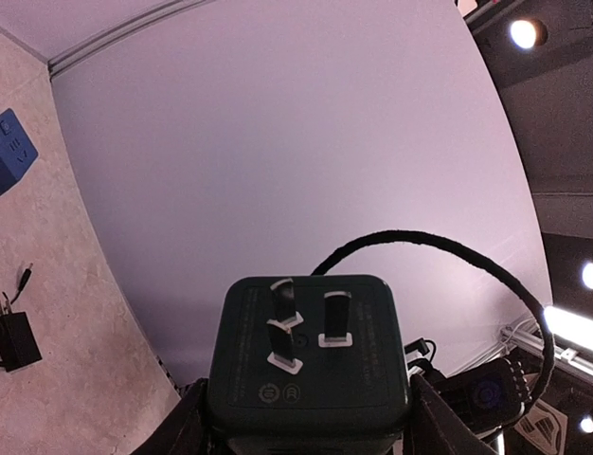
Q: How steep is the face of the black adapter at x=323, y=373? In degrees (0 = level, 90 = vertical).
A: 80°
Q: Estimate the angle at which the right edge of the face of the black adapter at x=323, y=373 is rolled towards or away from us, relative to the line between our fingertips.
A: 0°
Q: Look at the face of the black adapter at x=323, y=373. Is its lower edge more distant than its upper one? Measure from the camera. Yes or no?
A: no
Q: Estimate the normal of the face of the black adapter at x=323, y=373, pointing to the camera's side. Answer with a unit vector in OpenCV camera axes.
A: (-0.04, -0.72, -0.70)
